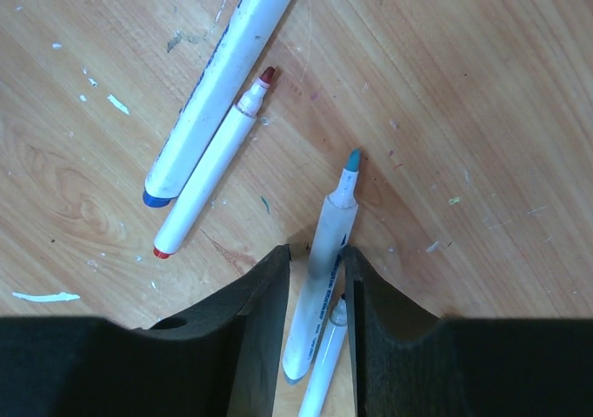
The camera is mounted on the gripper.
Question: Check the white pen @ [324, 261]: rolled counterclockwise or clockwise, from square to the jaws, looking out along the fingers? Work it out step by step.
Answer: Ends: upper [355, 149]; lower [290, 384]
Axis, lower to upper (right, down, forward): x=0.21, y=-0.90, z=-0.37
Fingers: x=0.06, y=-0.77, z=0.64
Result: clockwise

